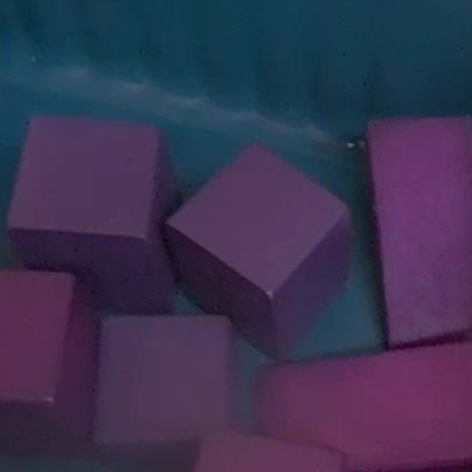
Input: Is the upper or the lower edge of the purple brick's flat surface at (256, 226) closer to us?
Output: Lower.
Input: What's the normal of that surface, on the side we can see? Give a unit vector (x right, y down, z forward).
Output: (-0.09, -0.58, -0.81)
